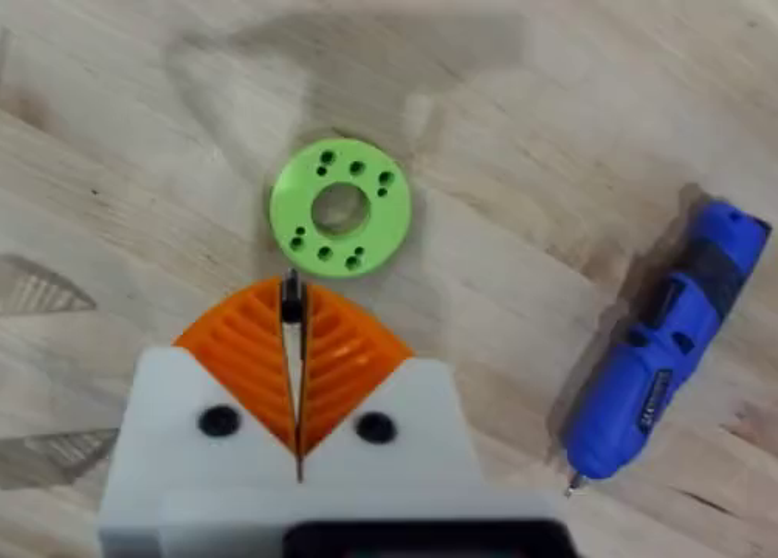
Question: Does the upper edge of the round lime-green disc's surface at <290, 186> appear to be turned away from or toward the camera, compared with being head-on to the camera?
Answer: Toward.

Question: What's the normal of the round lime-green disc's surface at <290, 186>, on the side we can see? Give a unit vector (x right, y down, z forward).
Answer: [0.18, 0.31, -0.93]

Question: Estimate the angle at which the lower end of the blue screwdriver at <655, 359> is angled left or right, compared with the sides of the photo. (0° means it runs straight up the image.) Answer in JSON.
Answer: {"direction": "left", "degrees": 33}

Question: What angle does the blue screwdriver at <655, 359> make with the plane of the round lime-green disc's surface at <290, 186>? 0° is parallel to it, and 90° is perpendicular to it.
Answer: 3 degrees.

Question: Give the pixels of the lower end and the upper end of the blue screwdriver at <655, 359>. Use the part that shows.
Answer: <566, 495> and <751, 211>

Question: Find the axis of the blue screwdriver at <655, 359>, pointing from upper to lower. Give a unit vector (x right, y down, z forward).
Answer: [-0.44, 0.88, 0.17]

